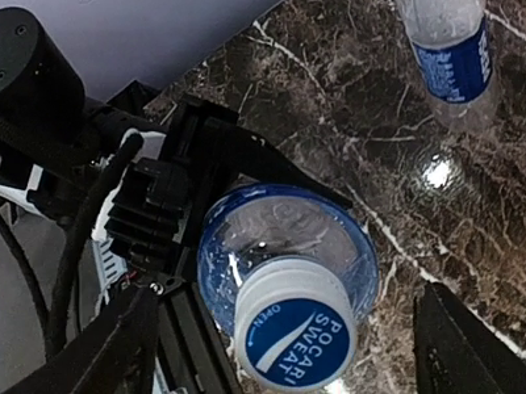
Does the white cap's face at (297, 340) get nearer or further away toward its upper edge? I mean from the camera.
Nearer.

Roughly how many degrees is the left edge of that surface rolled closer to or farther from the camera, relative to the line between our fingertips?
Closer to the camera by 4°.

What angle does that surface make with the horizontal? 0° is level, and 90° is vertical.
37°.

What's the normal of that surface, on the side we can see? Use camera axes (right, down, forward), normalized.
x=0.01, y=0.09, z=-1.00

